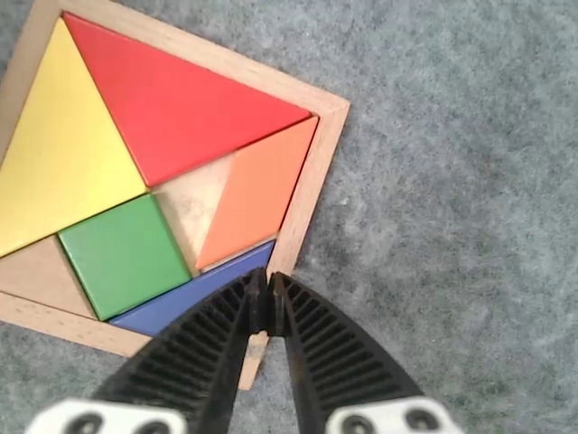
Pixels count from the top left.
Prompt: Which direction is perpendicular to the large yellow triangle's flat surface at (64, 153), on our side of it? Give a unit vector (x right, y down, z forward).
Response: (0.13, 0.00, -0.99)

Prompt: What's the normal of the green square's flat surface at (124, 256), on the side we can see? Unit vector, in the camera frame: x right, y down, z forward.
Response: (0.13, 0.02, -0.99)

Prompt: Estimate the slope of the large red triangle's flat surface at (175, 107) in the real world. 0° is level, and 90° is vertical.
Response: 2°

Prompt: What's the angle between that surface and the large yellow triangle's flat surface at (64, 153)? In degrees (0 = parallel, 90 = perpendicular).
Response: 1°

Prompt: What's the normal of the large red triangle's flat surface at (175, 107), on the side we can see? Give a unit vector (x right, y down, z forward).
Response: (0.15, 0.00, -0.99)

